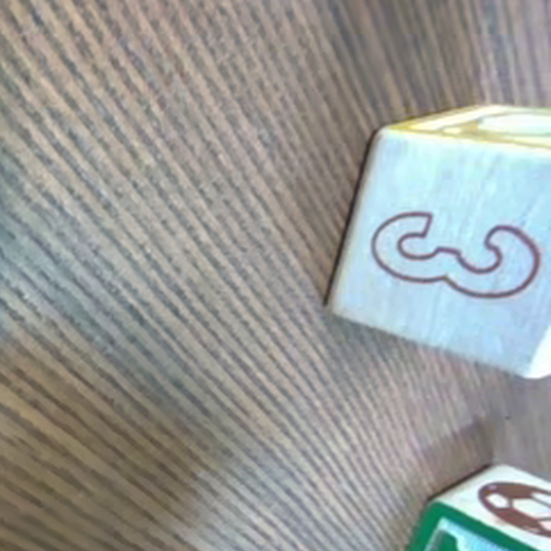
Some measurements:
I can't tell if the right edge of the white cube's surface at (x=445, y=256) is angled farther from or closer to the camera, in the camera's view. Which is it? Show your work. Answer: Normal (right, down, forward): (-0.56, 0.19, -0.81)
Result: closer to the camera
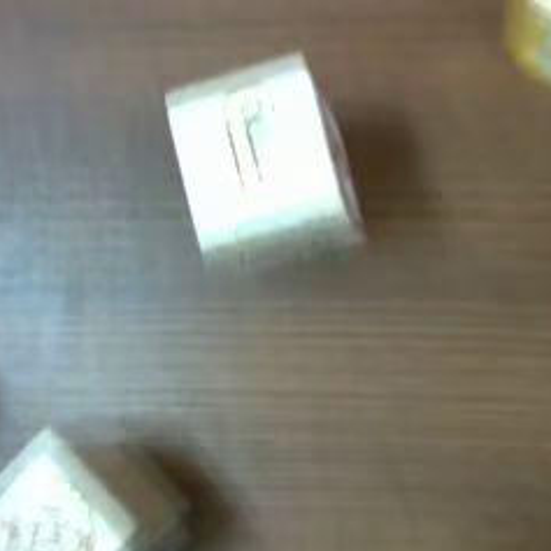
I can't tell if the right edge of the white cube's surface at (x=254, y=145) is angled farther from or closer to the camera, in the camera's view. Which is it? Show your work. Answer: Normal (right, down, forward): (-0.28, -0.09, -0.96)
Result: closer to the camera
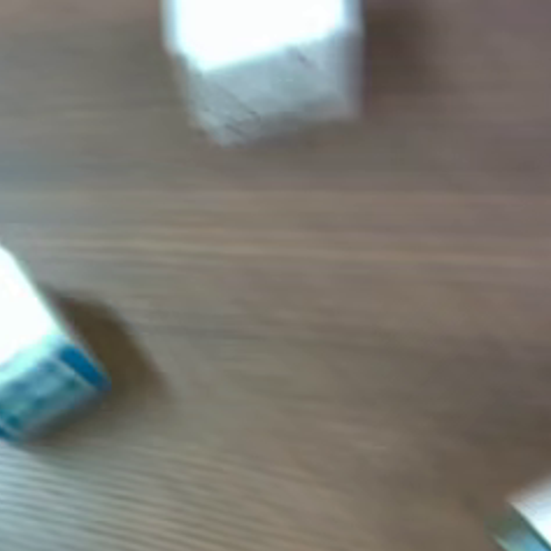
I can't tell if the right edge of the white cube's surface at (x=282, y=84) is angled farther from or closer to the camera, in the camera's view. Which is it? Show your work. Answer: Normal (right, down, forward): (0.11, 0.90, -0.41)
Result: farther from the camera
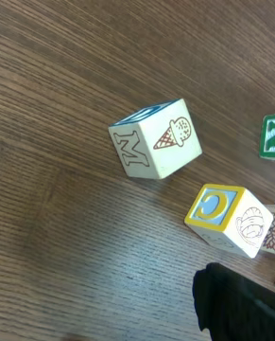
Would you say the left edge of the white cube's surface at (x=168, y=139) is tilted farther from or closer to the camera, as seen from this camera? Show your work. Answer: Normal (right, down, forward): (0.58, 0.03, -0.81)
Result: closer to the camera
